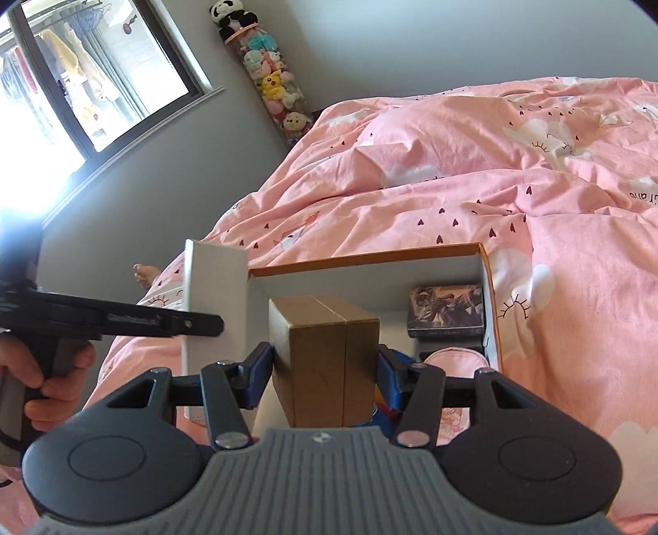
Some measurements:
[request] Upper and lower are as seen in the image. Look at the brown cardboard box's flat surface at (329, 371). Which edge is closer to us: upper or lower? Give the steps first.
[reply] Normal (right, down, forward): (0.23, 0.19, -0.95)
Result: the upper edge
